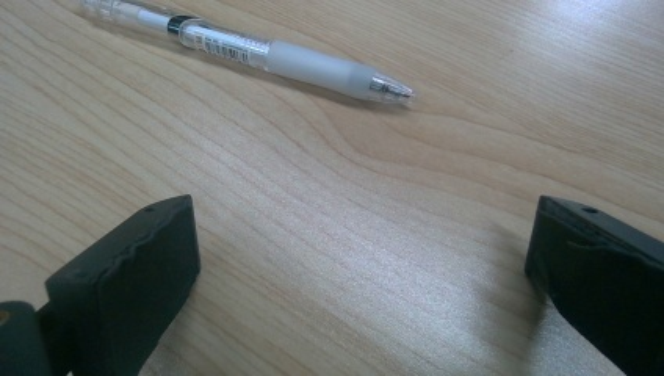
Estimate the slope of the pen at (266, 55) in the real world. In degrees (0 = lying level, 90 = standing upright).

1°.

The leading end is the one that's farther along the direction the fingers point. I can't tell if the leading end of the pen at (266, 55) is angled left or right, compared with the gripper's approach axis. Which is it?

Left.

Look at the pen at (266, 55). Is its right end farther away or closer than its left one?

Closer.

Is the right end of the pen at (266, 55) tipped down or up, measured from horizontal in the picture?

Down.

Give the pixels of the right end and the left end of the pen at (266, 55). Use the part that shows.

(412, 96) and (82, 4)

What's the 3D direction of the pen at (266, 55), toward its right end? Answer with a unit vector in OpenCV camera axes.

(0.93, 0.32, -0.19)

